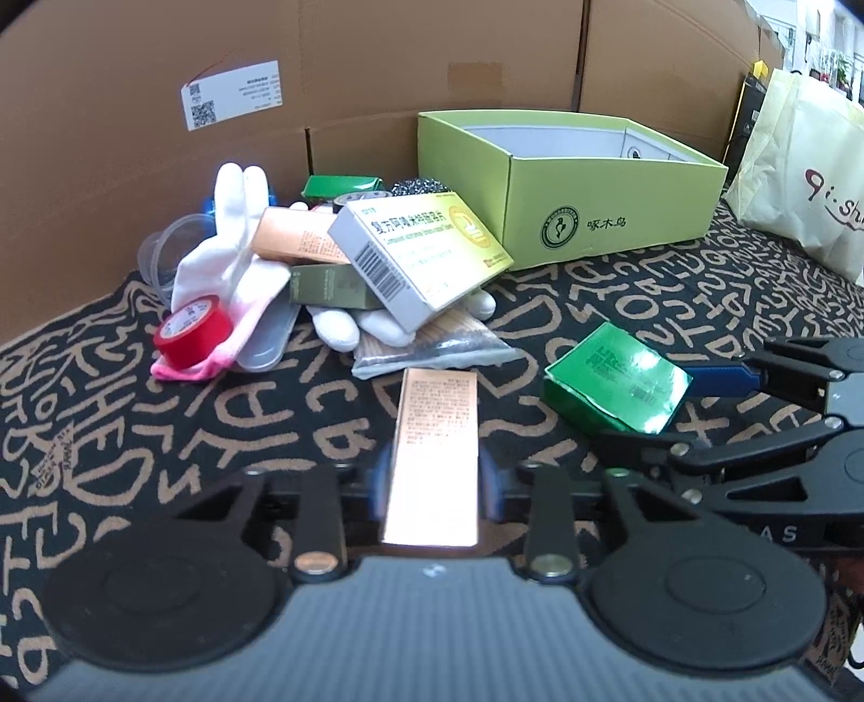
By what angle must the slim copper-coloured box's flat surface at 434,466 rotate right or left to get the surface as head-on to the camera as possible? 0°
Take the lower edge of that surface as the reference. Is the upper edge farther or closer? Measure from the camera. Farther
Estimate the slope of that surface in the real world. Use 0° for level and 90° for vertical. 4°
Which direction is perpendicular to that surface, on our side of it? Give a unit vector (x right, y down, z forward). [0.00, -0.78, -0.63]
